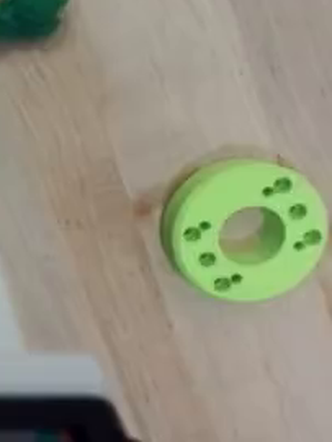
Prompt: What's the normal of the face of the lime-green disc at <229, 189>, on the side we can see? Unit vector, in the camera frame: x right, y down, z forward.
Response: x=0.42, y=0.29, z=-0.86

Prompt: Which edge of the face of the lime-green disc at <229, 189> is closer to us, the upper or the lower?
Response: Upper

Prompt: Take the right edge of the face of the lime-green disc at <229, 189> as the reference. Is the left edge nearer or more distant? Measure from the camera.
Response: Nearer

